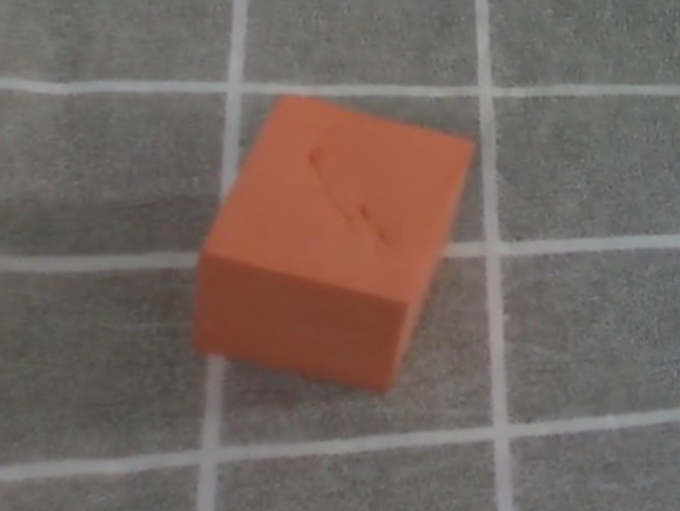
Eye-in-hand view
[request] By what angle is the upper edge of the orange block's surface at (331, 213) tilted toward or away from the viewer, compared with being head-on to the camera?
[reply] 32 deg away from the viewer
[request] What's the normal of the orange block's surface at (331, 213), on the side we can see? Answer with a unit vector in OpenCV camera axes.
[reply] x=0.08, y=-0.51, z=-0.86
